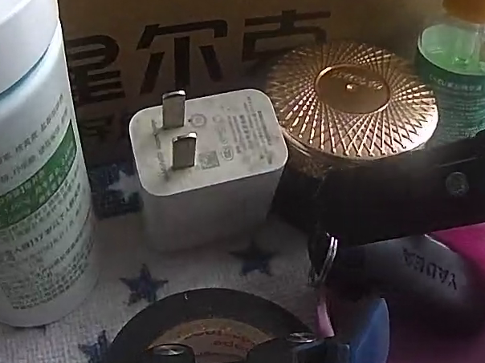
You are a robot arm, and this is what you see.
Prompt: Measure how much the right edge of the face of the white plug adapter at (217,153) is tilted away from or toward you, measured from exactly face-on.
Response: Away from me by 5 degrees.

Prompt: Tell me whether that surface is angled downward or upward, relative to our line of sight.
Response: Upward.

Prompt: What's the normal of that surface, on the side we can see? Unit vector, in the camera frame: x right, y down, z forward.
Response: x=0.11, y=-0.42, z=-0.90

